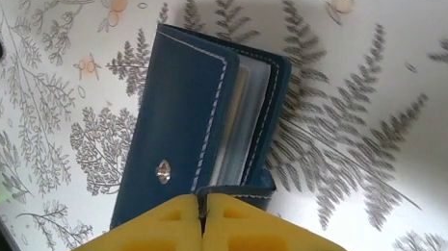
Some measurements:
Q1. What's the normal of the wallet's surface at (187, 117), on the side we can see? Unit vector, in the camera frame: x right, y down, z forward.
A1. (-0.80, -0.03, -0.60)

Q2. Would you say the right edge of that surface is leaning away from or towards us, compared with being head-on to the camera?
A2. towards

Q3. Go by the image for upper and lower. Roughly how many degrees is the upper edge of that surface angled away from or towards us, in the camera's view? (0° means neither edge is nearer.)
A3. 5 deg away

